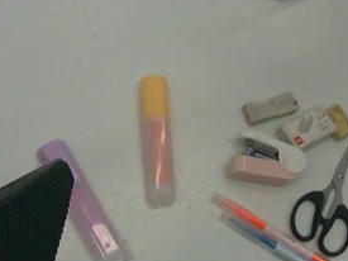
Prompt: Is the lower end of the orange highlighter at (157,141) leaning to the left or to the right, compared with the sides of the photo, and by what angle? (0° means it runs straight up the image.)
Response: 4° right

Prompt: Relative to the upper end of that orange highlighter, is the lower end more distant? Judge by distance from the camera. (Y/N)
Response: N

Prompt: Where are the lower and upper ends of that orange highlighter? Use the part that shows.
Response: (161,206) and (153,76)

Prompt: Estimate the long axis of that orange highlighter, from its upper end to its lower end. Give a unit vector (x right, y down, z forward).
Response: x=0.08, y=0.94, z=-0.34

